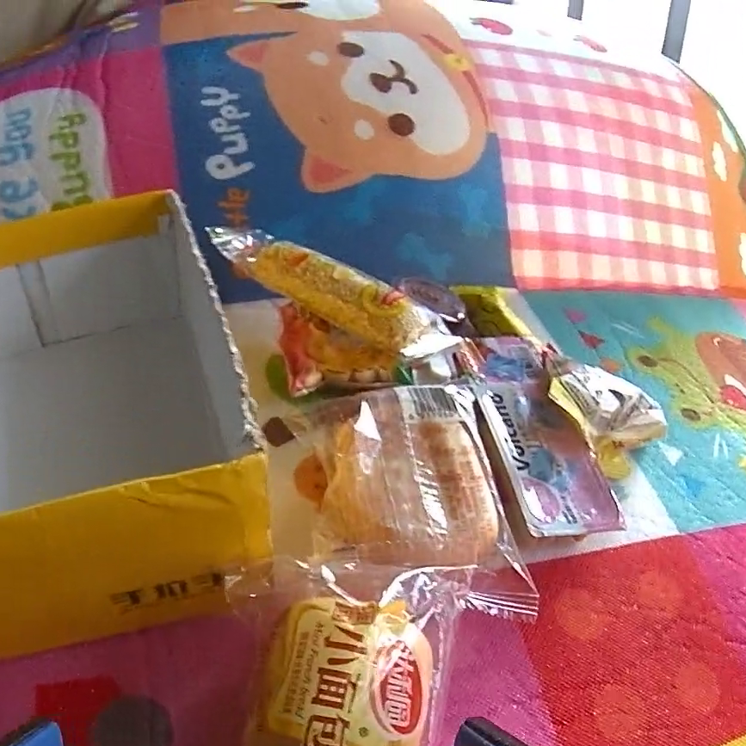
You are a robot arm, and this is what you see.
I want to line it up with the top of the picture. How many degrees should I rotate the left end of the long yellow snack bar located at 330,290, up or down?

turn it 26 degrees down

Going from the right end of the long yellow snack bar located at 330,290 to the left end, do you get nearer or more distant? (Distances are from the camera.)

more distant

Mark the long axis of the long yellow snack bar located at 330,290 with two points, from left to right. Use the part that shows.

205,233 and 452,355

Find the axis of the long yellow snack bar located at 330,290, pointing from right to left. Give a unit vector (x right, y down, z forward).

(-0.83, -0.47, 0.30)

